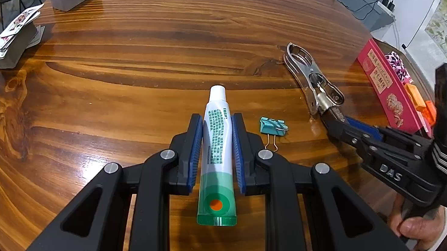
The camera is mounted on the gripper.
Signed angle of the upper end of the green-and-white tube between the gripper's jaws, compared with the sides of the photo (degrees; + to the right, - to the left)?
0
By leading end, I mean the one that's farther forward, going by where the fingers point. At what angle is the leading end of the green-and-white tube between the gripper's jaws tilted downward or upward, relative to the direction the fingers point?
25° upward
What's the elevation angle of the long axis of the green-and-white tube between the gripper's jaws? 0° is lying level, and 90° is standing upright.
6°
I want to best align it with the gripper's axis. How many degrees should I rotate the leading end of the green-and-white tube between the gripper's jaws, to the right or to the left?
0°
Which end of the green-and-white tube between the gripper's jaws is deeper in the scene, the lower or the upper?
The upper end
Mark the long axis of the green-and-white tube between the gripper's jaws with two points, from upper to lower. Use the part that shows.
(217, 85) and (217, 226)
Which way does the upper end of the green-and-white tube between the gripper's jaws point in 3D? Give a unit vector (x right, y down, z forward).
[-0.02, -0.84, 0.55]
